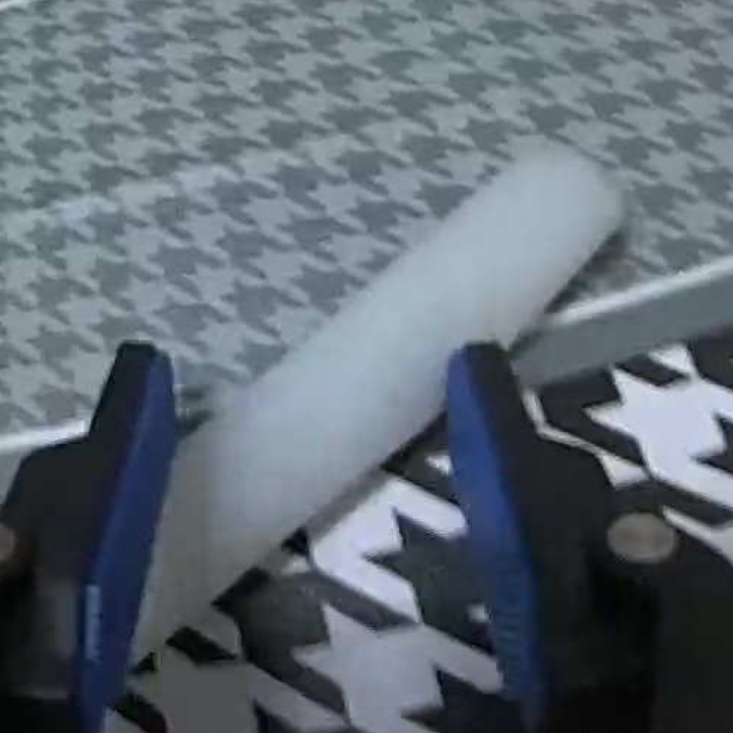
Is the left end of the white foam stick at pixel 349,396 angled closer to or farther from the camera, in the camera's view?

Closer

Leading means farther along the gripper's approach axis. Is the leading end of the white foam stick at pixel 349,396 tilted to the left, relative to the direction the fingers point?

No

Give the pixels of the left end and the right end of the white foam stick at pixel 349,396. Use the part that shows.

97,618 and 588,158

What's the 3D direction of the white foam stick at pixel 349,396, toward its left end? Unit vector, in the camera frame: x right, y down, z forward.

(-0.71, 0.68, -0.19)

